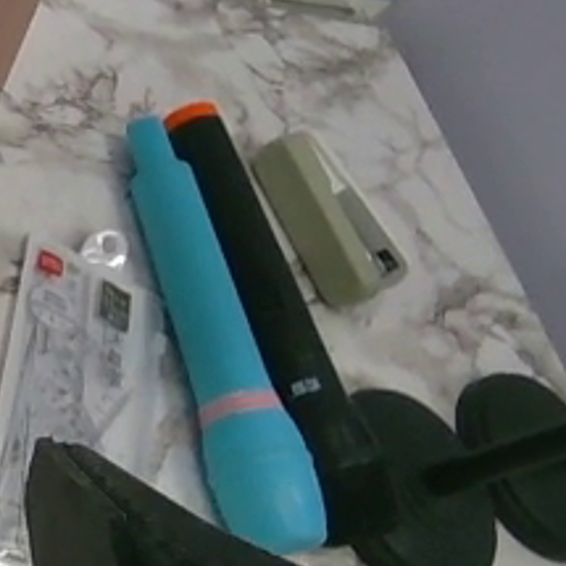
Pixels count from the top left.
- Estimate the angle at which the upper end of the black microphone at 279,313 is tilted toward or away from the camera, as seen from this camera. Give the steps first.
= Ends: upper 188,105; lower 375,535
Axis, lower to upper (right, down, forward): x=-0.36, y=-0.86, z=0.37
Result: Away from the camera by 21 deg.
